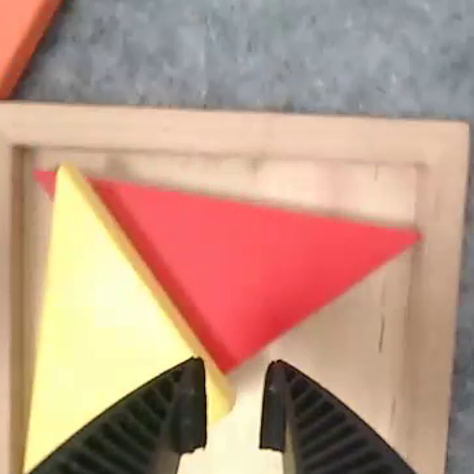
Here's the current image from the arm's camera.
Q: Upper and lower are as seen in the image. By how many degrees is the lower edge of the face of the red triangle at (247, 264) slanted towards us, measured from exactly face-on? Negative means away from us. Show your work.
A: Normal (right, down, forward): x=-0.03, y=0.03, z=-1.00
Result: -4
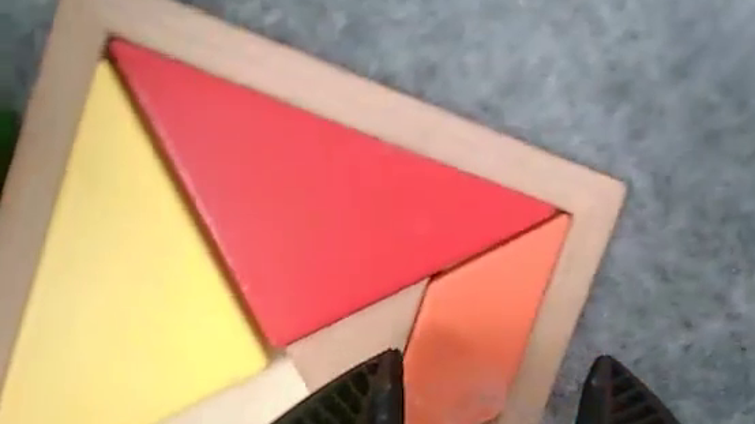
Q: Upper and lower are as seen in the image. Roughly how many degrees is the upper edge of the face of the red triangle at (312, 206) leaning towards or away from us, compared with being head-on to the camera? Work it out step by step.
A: Normal (right, down, forward): x=0.03, y=0.04, z=-1.00
Result: 2 degrees towards us.
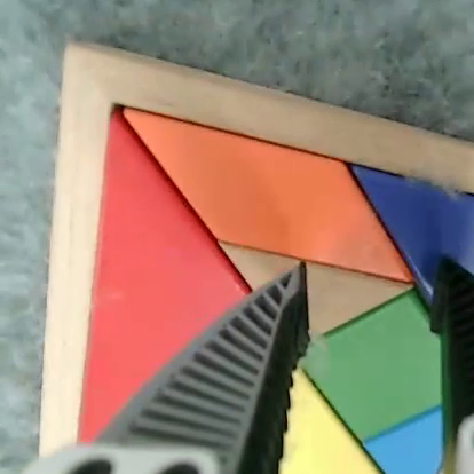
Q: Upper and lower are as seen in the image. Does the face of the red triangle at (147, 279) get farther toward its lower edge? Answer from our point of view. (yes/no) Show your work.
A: Normal (right, down, forward): x=-0.20, y=0.41, z=-0.89
Result: Yes.
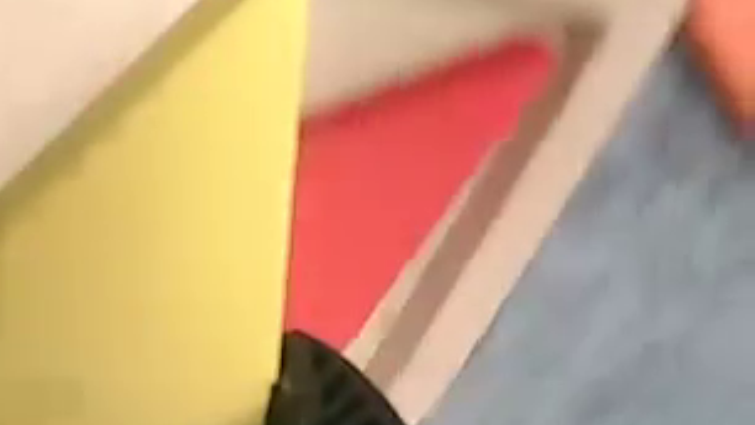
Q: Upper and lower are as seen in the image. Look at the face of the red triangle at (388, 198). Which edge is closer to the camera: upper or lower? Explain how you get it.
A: Normal (right, down, forward): x=0.40, y=0.51, z=-0.76
Result: The upper edge.
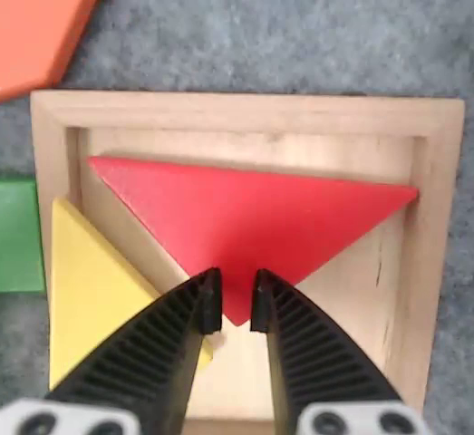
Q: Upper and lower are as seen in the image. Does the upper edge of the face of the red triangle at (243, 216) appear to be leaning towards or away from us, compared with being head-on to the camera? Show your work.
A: Normal (right, down, forward): x=-0.04, y=0.24, z=-0.97
Result: Towards us.
